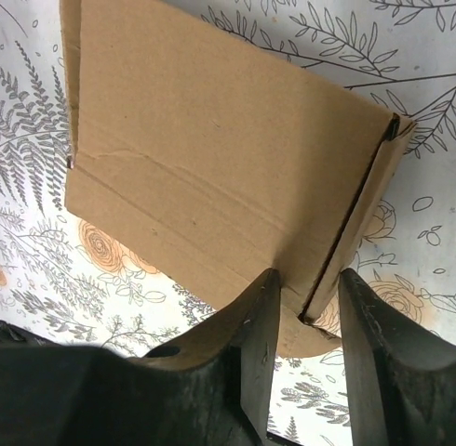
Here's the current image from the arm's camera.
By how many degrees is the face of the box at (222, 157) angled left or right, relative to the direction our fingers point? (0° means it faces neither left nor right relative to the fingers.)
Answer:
27° left
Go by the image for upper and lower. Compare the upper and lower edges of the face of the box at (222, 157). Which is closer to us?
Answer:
Upper
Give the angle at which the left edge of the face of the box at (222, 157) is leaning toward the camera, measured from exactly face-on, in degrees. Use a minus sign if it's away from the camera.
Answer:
-38
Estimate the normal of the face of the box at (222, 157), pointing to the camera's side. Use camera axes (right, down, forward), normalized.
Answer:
(-0.58, 0.35, -0.73)
